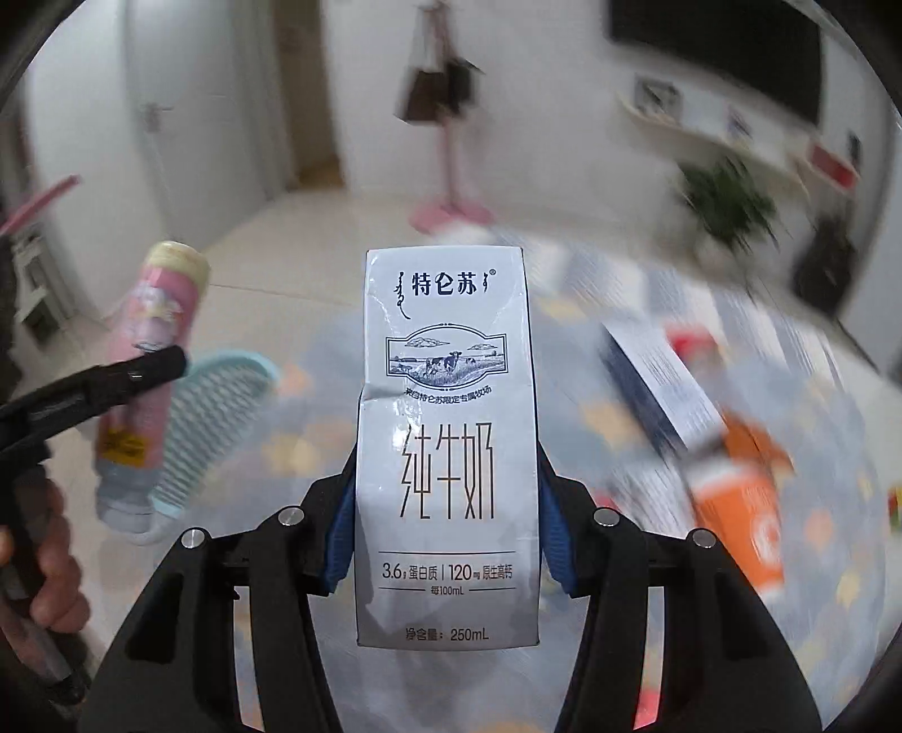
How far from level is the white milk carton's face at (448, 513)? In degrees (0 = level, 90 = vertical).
22°

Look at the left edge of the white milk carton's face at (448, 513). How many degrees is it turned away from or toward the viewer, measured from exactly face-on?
1° away from the viewer

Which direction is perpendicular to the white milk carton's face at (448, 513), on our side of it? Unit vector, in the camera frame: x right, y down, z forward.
x=-0.01, y=-0.36, z=-0.93

